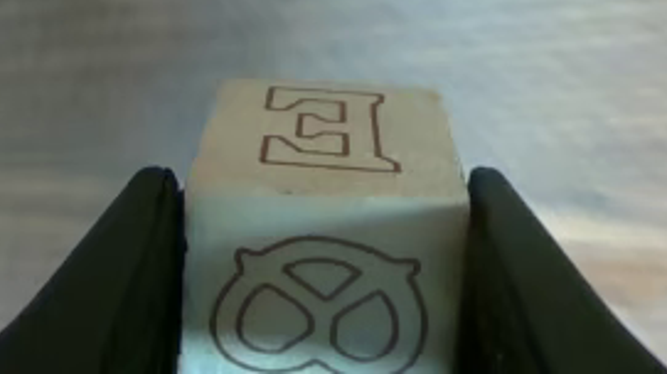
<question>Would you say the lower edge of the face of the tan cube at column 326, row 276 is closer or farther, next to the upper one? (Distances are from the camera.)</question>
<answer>farther</answer>
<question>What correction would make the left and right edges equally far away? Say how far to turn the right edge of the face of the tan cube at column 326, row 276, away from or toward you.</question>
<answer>0 degrees</answer>
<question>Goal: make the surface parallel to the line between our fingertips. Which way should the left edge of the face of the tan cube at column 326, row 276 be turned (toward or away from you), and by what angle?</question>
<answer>turn it 2 degrees toward me</answer>
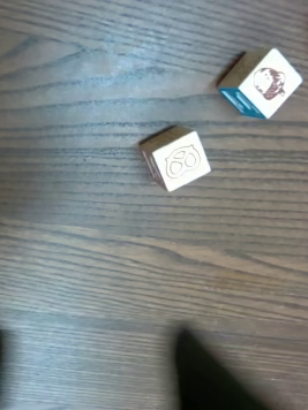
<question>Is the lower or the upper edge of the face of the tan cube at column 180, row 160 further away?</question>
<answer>lower</answer>
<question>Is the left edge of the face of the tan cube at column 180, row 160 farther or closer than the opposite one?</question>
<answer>closer</answer>
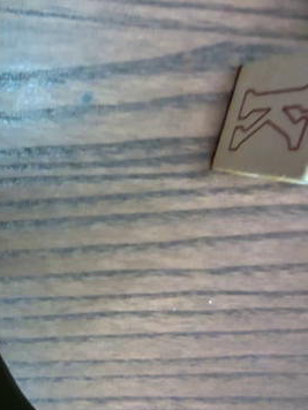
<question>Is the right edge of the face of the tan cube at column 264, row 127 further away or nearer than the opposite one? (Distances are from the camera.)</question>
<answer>nearer</answer>
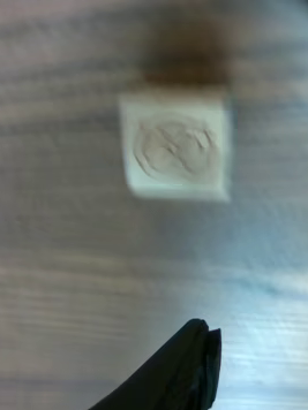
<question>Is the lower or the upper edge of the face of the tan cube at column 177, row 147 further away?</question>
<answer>lower</answer>
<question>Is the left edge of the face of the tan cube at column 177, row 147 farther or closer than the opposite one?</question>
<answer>farther</answer>
